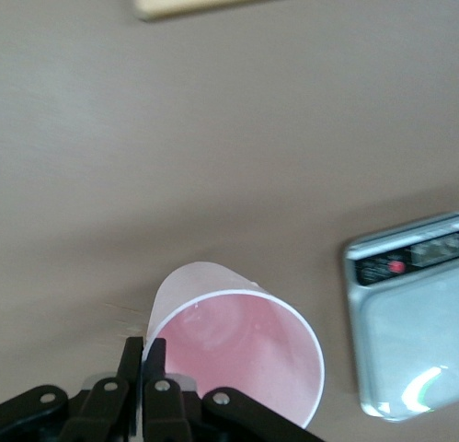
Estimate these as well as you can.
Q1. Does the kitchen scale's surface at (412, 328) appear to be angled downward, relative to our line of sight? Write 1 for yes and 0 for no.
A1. 1

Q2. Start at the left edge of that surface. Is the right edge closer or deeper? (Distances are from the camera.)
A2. deeper

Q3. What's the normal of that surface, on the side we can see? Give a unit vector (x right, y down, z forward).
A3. [0.33, 0.12, -0.93]

